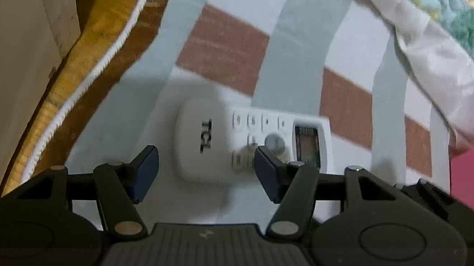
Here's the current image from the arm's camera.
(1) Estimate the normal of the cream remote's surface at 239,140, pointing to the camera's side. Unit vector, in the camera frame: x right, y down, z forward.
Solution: x=0.36, y=-0.28, z=-0.89
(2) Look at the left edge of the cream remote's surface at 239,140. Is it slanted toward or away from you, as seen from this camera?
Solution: Toward
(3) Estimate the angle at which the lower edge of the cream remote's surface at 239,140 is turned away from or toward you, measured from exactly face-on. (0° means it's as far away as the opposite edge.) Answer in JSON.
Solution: {"direction": "toward", "degrees": 16}
